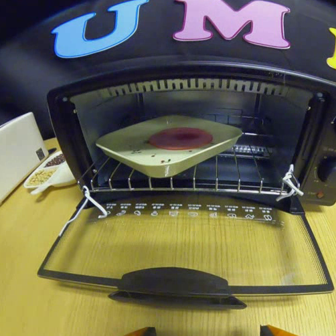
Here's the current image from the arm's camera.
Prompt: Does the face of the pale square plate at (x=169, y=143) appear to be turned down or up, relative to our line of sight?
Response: up

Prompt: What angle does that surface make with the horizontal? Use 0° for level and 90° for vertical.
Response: 6°

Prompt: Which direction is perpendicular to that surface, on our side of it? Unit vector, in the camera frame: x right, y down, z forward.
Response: [-0.05, -0.81, -0.59]

